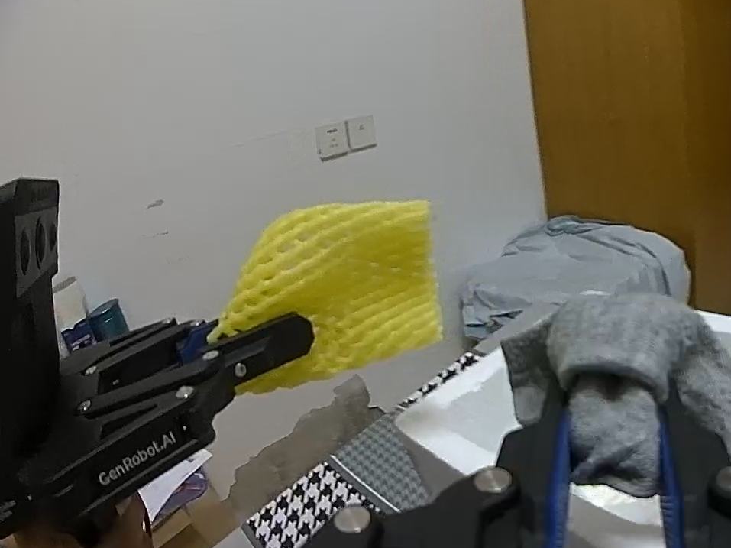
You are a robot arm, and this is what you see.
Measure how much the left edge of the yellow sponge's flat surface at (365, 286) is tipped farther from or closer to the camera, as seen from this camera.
14° closer.

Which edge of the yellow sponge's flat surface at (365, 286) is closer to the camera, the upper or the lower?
Upper.

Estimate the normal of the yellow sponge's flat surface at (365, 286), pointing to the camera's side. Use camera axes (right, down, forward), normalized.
x=0.23, y=0.20, z=-0.95

